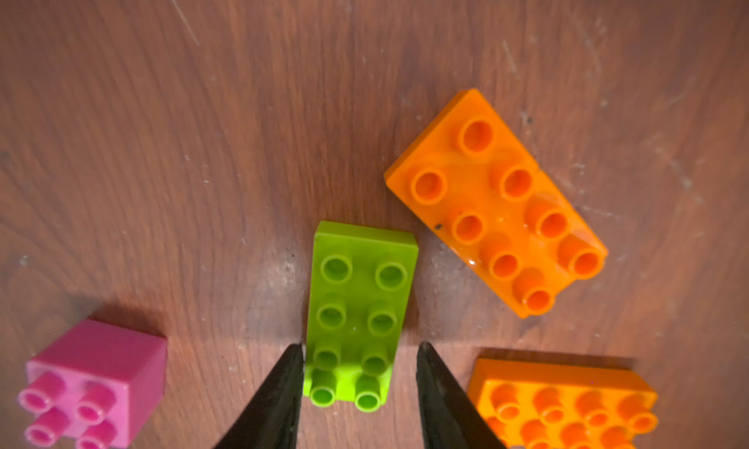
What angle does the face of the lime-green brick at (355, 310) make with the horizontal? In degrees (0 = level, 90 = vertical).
3°
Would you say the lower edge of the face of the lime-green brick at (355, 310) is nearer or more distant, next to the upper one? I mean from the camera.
more distant
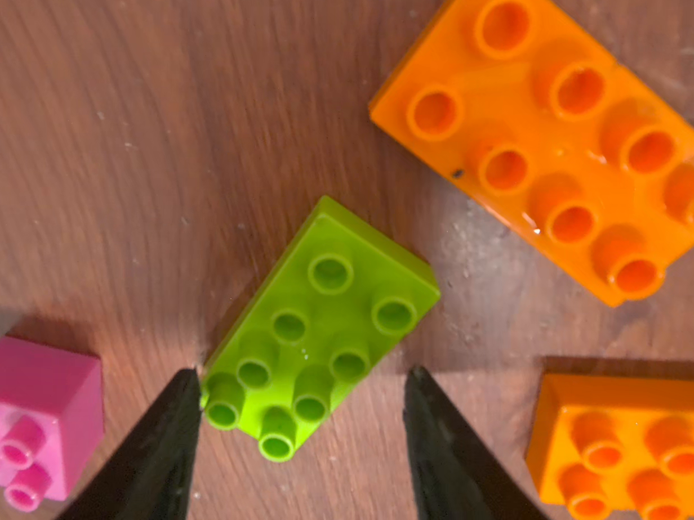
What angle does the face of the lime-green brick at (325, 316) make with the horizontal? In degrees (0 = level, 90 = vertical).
3°
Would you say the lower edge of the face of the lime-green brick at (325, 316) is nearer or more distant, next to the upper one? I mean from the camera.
more distant
